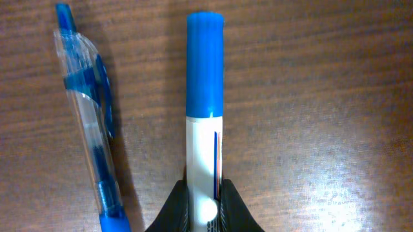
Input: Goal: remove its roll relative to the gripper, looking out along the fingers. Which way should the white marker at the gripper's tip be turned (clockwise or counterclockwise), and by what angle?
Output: 0°.
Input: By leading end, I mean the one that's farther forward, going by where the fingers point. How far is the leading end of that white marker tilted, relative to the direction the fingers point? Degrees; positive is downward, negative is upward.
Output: -69
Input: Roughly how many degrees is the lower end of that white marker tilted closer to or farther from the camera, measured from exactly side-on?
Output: 8° farther from the camera.
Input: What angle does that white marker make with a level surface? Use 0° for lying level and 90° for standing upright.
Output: 4°.
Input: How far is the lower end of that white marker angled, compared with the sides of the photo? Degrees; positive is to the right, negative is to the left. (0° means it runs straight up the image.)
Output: -1
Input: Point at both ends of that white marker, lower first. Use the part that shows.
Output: x=203, y=231 and x=206, y=12
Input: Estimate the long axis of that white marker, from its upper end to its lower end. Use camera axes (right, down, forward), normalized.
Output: x=-0.02, y=1.00, z=0.08
